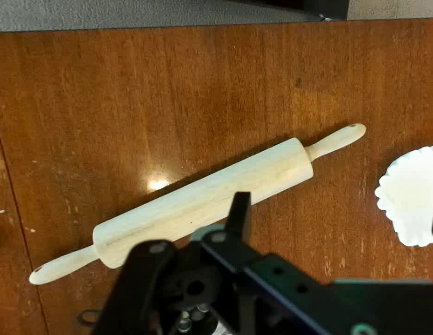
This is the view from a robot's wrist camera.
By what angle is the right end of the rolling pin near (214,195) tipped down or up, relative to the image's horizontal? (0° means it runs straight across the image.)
24 degrees up.

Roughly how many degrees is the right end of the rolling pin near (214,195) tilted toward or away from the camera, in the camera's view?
4 degrees toward the camera.

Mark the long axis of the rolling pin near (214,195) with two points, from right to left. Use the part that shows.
(365,128) and (28,278)

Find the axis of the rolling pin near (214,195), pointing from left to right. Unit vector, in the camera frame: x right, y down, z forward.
(0.91, -0.40, -0.02)

